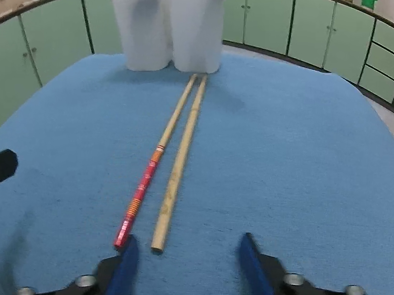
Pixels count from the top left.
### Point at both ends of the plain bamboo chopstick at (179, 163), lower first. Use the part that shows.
(155, 253) and (205, 74)

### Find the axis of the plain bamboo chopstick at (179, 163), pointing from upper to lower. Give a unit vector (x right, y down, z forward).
(-0.15, 0.65, -0.74)

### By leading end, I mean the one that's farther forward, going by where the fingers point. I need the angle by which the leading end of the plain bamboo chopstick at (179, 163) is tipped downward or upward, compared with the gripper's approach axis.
up by 36°

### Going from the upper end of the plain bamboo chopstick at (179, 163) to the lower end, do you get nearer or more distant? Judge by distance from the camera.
nearer

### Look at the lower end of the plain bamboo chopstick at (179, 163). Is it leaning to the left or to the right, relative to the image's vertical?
left

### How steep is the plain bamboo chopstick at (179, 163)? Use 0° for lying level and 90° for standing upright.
0°

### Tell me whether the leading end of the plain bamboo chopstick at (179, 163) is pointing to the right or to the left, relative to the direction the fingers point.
right

